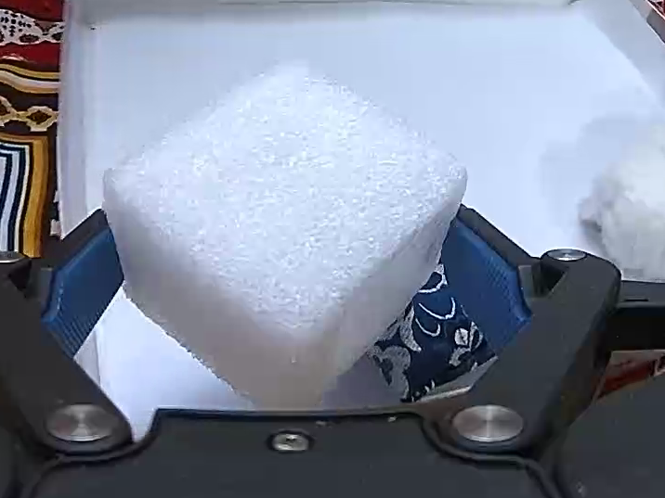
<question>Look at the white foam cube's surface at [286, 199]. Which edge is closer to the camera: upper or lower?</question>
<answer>lower</answer>
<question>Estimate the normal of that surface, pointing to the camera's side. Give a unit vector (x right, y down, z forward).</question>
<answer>(0.14, -0.53, -0.84)</answer>
